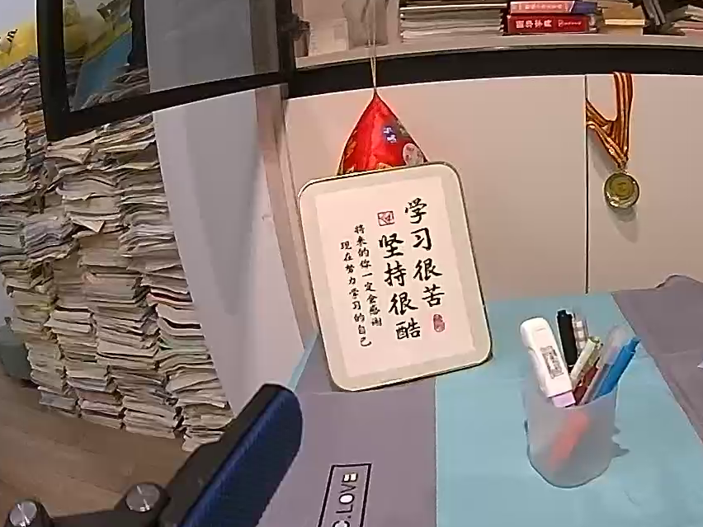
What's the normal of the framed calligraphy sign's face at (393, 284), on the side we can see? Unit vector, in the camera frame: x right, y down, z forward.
x=-0.01, y=-0.07, z=-1.00
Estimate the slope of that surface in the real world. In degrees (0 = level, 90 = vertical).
64°
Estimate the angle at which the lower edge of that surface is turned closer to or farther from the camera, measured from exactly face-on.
Closer by 2°
